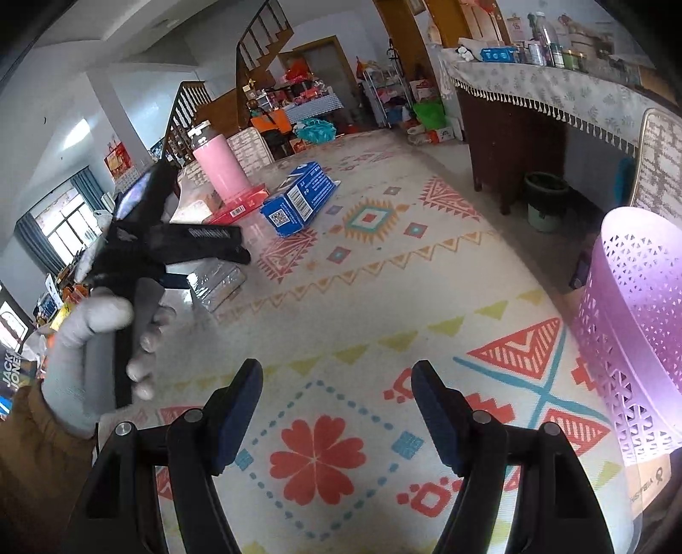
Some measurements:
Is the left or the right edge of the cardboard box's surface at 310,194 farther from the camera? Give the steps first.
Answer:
Normal (right, down, forward): x=0.83, y=-0.13, z=-0.55
Result: the right edge
